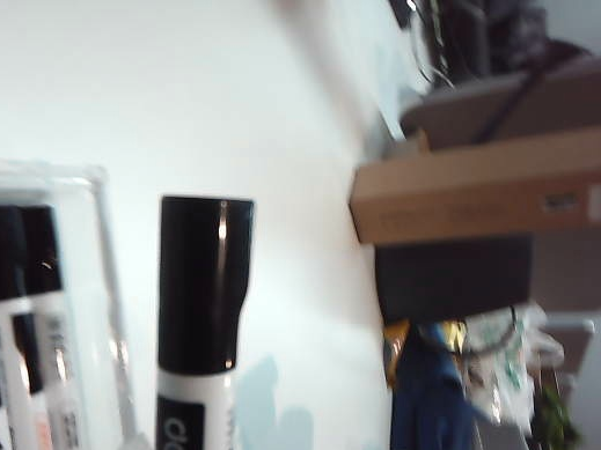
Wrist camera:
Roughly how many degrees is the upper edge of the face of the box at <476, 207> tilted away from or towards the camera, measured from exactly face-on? 34° towards the camera
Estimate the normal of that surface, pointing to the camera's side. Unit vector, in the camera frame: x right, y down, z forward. [-0.21, 0.58, -0.79]
